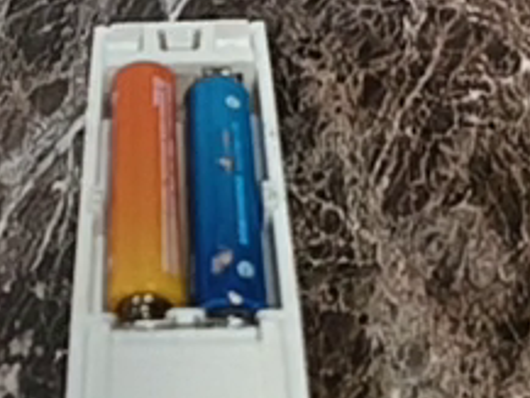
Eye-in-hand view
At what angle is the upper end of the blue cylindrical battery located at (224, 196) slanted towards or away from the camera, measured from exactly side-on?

40 degrees away from the camera

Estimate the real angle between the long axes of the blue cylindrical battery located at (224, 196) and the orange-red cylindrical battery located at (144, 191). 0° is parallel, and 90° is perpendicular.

1 degree

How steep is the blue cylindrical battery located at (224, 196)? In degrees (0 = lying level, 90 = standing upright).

14 degrees

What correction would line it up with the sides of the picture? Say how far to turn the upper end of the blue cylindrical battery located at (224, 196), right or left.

turn it 4 degrees right

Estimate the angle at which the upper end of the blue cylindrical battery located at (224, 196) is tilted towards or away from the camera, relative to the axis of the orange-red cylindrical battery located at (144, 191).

0 degrees

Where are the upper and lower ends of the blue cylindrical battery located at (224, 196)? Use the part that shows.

(214, 76) and (233, 316)

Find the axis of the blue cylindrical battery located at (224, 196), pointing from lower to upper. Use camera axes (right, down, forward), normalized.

(-0.09, -0.78, 0.62)

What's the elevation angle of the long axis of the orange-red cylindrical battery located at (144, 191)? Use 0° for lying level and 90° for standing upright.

14 degrees

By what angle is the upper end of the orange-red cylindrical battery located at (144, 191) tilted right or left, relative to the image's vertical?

2 degrees left

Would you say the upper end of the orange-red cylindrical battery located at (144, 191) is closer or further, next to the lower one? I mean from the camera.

further

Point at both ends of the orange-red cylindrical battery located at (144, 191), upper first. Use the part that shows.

(140, 64) and (147, 318)

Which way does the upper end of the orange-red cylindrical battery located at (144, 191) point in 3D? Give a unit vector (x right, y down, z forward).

(-0.11, -0.78, 0.62)

